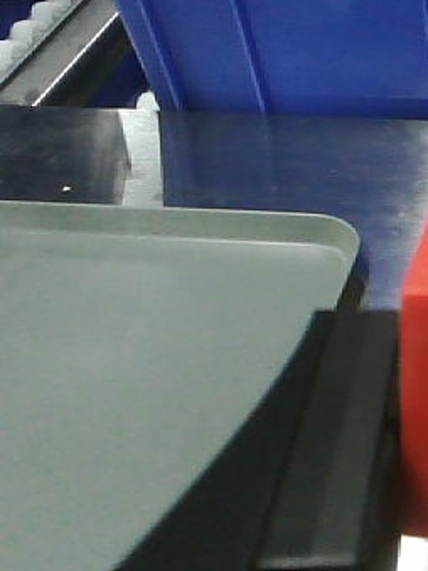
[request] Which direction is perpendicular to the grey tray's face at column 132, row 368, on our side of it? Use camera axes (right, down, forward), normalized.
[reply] [-0.19, -0.75, -0.63]
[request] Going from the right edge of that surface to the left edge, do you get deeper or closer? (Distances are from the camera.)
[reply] deeper
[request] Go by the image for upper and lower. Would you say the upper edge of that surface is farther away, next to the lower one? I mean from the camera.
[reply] yes
